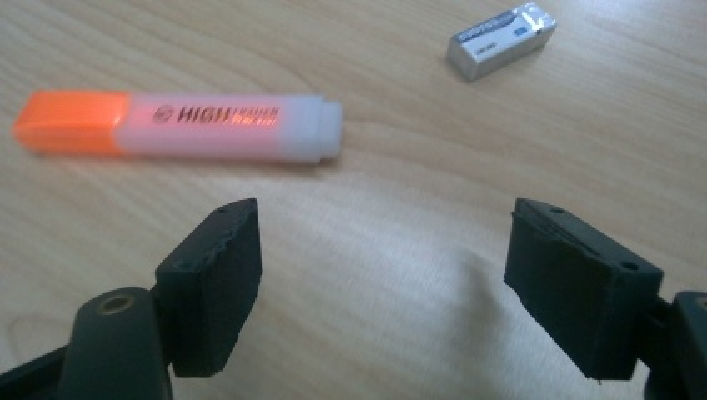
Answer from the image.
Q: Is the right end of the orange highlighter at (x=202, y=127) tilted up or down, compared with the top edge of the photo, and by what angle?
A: 2 degrees down
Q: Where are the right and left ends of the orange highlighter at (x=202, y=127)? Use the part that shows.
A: (x=341, y=131) and (x=13, y=120)
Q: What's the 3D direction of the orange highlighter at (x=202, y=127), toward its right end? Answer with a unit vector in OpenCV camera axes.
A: [1.00, 0.05, -0.06]
